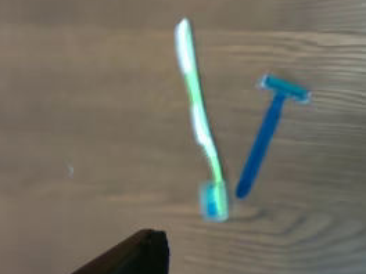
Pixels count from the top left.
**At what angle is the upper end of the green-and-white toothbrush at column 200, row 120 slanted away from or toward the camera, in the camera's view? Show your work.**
Ends: upper column 178, row 19; lower column 223, row 220
Axis, lower to upper (right, down, forward): (-0.22, -0.98, 0.02)
Result: 3 deg away

